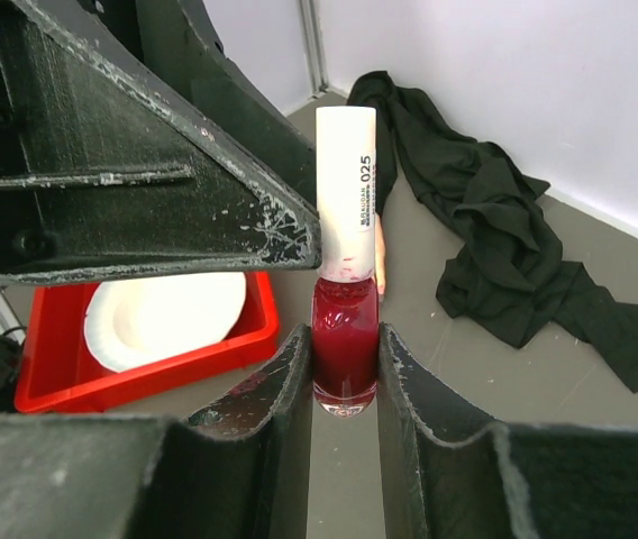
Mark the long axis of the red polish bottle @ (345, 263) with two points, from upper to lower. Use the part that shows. (346, 106) and (344, 417)
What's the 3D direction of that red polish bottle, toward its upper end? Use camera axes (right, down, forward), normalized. x=-0.01, y=-0.98, z=-0.21
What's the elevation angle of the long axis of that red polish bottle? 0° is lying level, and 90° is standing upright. 50 deg
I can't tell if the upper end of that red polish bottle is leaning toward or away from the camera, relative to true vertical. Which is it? away
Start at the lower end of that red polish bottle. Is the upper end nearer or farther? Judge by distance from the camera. nearer
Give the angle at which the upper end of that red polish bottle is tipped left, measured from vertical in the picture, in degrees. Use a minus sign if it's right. 0
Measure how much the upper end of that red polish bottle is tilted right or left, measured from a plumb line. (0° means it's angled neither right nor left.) 12 deg right
